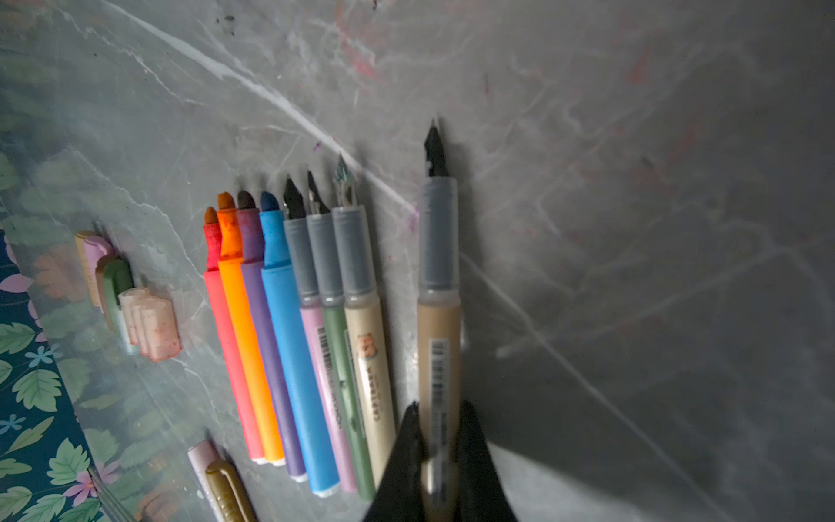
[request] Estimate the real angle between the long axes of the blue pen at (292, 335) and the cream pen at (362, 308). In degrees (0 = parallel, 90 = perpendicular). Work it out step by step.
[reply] Ends: upper (263, 192); lower (325, 497)
Axis, lower to upper (right, down, forward): [-0.13, -0.98, -0.18]
Other ends: upper (341, 155); lower (388, 483)
Other axis, lower to upper: [-0.11, -0.97, -0.20]
Result: 2°
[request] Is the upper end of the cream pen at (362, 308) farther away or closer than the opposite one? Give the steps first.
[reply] Ends: upper (341, 155); lower (388, 483)
Axis, lower to upper (right, down, forward): [-0.11, -0.97, -0.20]
Result: closer
